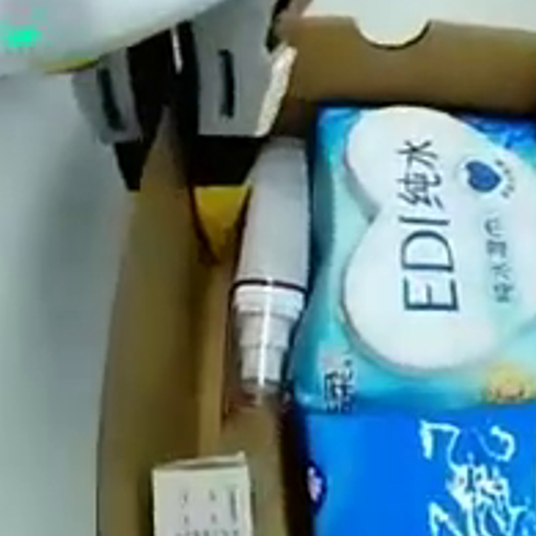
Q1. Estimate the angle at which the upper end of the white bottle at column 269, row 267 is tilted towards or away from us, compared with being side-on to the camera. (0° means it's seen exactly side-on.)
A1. Away from us by 34°.

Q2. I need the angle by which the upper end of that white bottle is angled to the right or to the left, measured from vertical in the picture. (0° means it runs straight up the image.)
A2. To the right by 6°.

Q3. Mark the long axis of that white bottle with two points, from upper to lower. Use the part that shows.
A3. column 287, row 138 and column 260, row 397

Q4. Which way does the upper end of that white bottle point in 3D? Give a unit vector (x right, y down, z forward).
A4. x=0.08, y=-0.85, z=0.53

